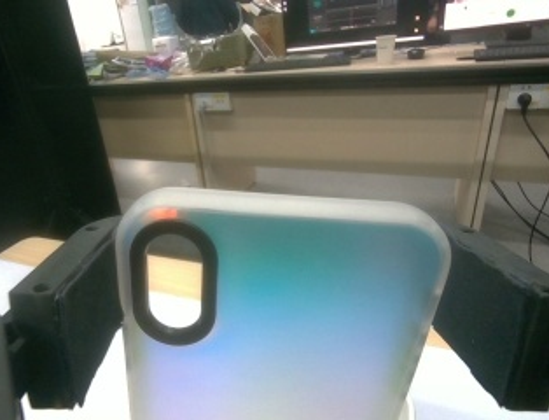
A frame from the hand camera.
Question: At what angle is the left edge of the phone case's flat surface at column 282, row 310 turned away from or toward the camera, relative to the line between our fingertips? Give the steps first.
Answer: Normal (right, down, forward): (0.06, 0.34, -0.94)
Line between the fingertips: (1.00, 0.01, 0.10)
Result: away from the camera by 2°

